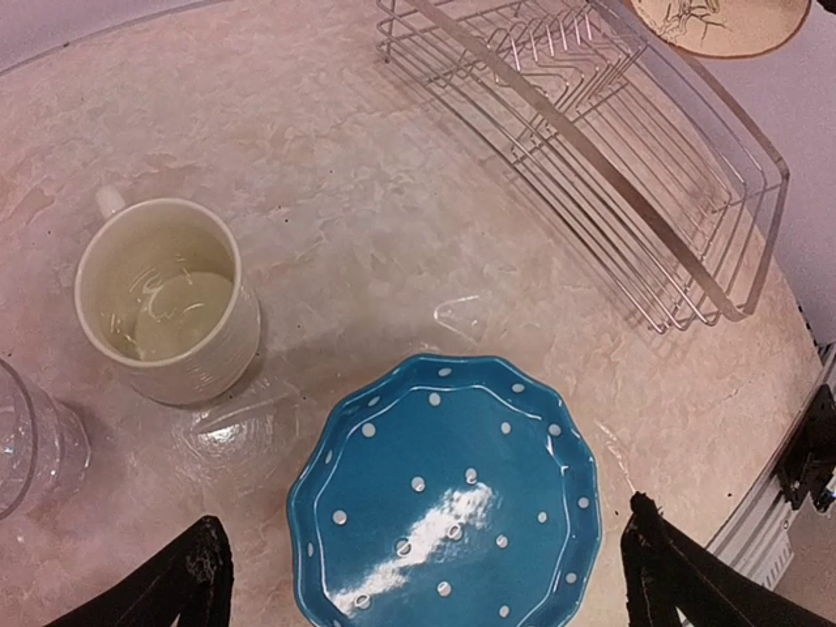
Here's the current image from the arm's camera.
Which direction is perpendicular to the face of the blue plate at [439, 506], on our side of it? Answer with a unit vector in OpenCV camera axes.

x=0.43, y=-0.30, z=-0.85

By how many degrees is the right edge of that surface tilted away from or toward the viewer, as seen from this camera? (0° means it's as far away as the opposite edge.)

away by 28°

